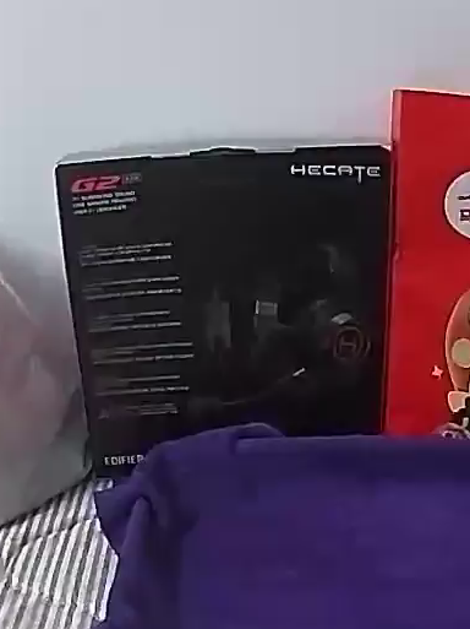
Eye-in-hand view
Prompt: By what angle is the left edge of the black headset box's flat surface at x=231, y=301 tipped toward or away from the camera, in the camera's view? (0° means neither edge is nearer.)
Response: 0°.

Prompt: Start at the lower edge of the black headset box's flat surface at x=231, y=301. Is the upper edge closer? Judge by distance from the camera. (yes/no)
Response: Yes.

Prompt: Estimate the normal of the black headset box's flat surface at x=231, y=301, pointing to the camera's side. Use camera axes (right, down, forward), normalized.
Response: [0.00, 0.29, -0.96]

